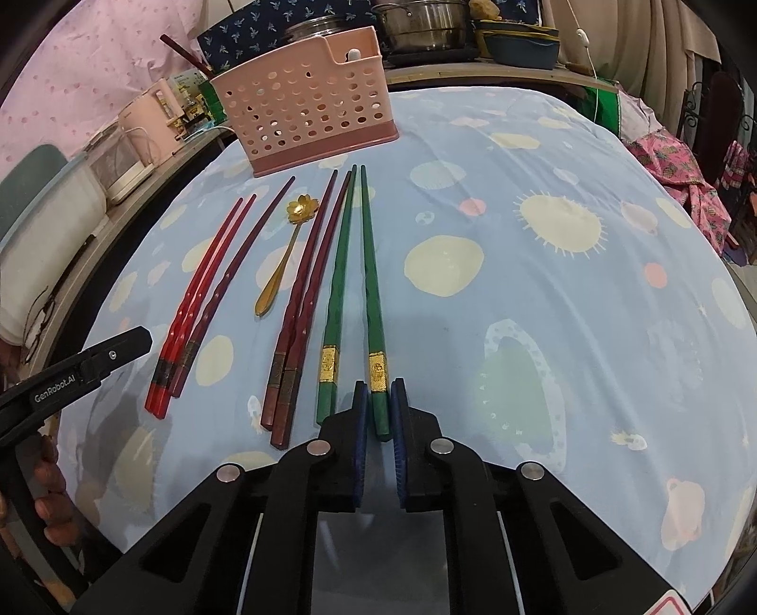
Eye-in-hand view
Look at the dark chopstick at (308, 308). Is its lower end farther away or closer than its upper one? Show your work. Ends: lower (278, 449); upper (350, 170)
Axis, upper to lower (right, down, forward): x=-0.07, y=0.79, z=-0.60
Result: closer
